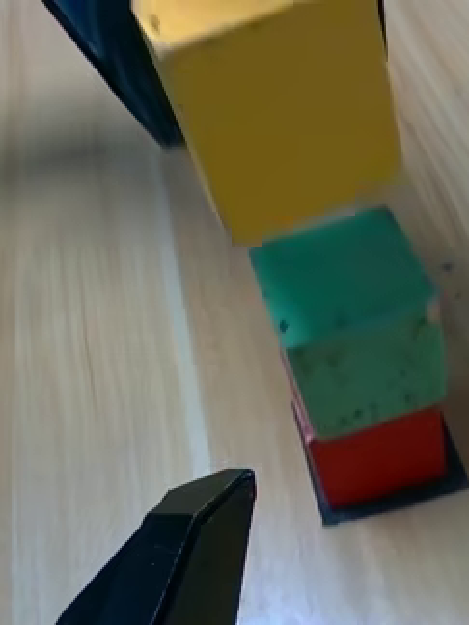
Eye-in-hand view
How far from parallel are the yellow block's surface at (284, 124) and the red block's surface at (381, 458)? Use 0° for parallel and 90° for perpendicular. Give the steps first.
Normal (right, down, forward): x=0.19, y=0.59, z=-0.78
Other normal: x=0.14, y=0.62, z=-0.77
Result: 4 degrees
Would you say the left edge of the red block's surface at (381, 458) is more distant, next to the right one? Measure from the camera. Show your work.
Normal (right, down, forward): x=0.14, y=0.62, z=-0.77
Result: no
